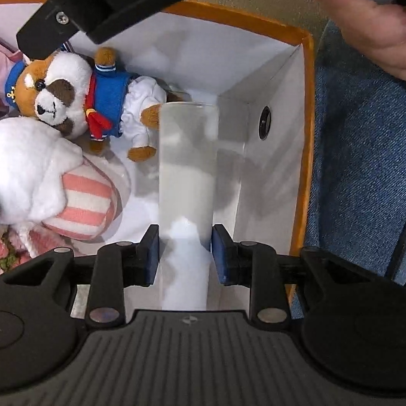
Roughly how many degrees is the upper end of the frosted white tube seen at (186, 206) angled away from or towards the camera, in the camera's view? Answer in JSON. {"direction": "towards", "degrees": 11}
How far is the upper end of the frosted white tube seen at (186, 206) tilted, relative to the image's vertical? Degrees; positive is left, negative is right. -2
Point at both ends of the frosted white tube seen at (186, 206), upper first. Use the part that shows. (189, 102) and (183, 310)
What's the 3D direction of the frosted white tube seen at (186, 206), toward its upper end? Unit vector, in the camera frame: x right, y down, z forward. (0.03, -0.99, -0.16)
